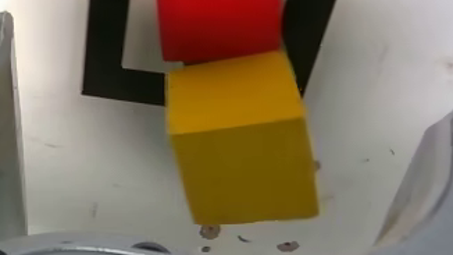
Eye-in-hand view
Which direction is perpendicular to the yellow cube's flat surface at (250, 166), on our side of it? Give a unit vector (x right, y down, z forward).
x=0.13, y=0.62, z=-0.77
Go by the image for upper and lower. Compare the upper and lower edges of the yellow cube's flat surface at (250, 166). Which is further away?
Lower.
